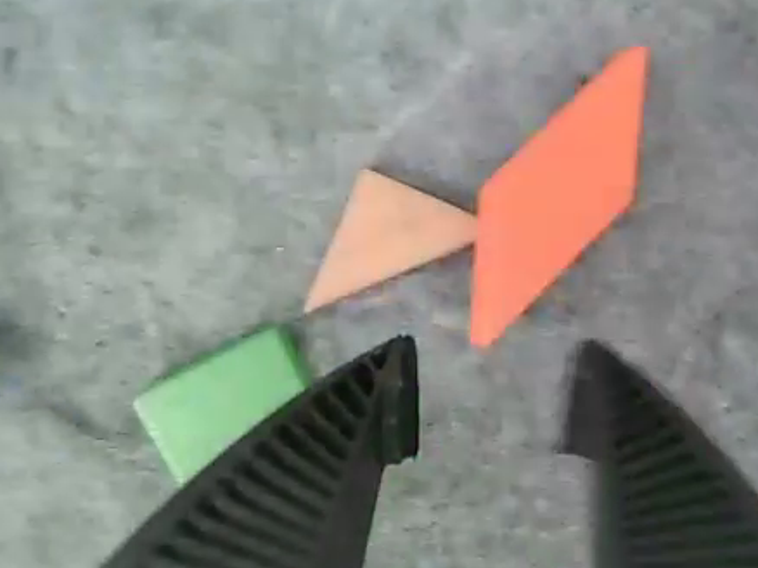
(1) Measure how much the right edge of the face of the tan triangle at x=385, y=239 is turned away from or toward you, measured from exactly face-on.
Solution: 1 degree toward
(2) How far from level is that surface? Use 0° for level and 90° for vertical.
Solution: 2 degrees
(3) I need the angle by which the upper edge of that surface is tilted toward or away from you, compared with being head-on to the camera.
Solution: 10 degrees toward
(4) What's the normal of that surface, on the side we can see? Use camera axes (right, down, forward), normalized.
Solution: [-0.02, 0.23, -0.97]
